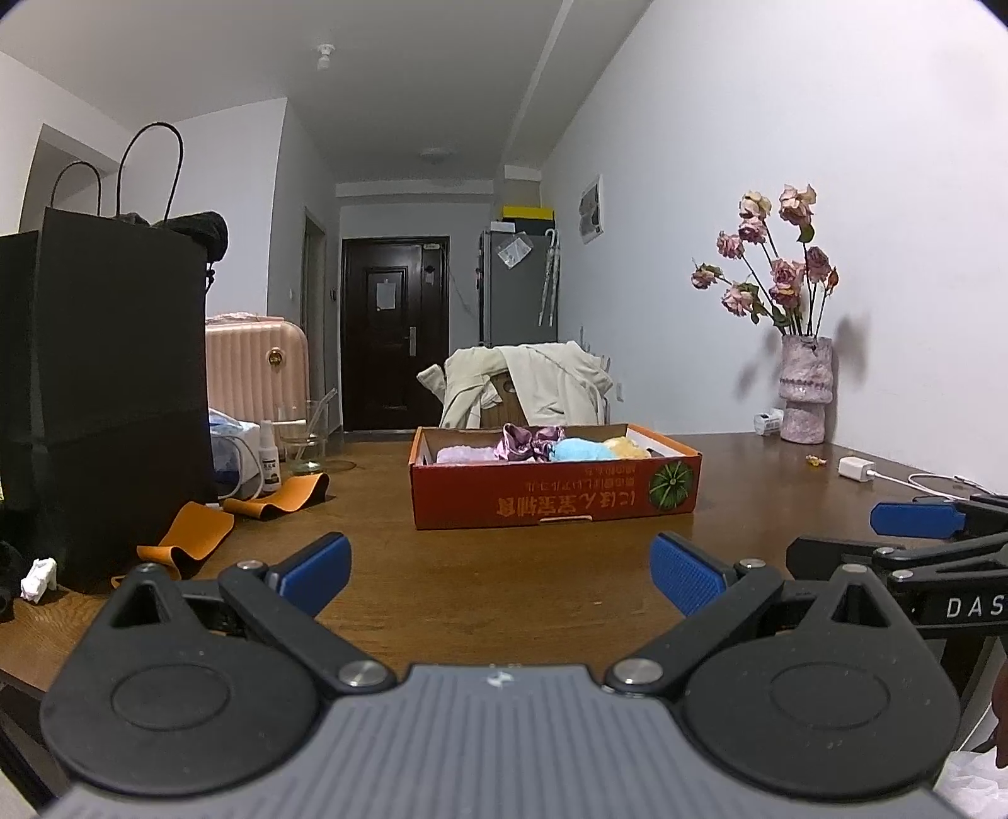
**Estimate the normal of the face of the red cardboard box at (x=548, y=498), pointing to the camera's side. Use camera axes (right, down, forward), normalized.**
[0.13, 0.19, -0.97]

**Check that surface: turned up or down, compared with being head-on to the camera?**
down

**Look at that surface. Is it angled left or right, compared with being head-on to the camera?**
right

